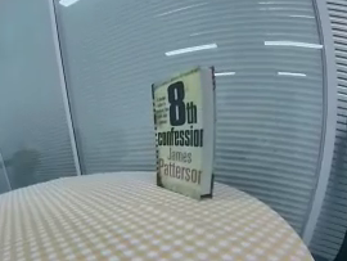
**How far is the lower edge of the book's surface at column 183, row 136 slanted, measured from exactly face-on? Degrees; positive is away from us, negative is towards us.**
1

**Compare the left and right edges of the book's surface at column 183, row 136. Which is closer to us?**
Right.

